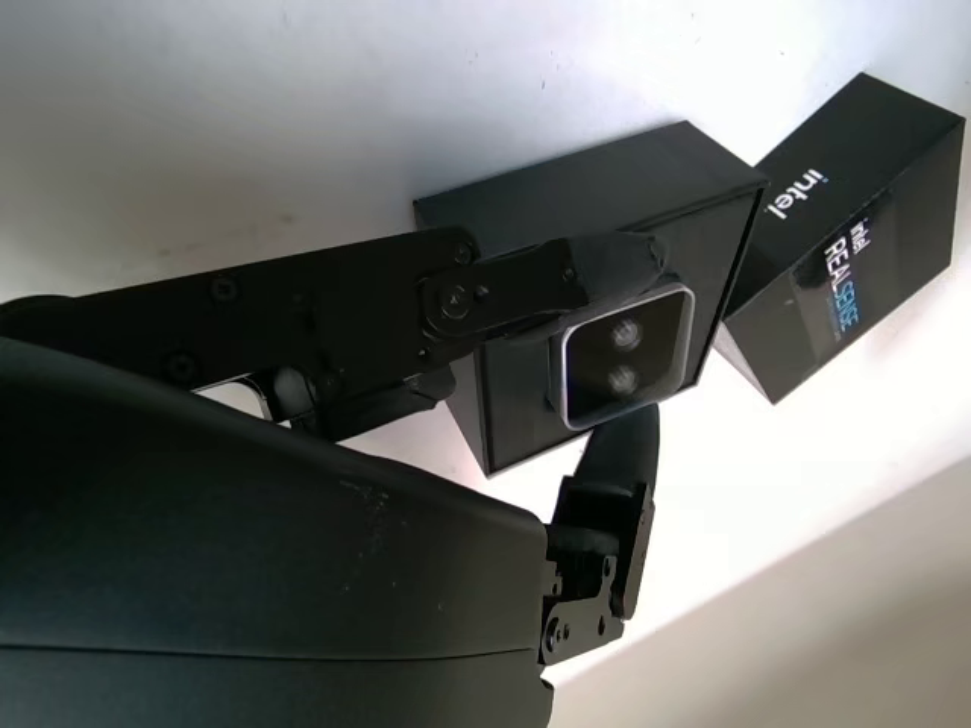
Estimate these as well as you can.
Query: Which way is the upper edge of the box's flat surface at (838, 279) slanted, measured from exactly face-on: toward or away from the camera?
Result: toward
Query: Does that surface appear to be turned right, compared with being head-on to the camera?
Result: yes
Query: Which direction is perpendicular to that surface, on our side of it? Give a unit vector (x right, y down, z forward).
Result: (0.42, 0.64, -0.64)
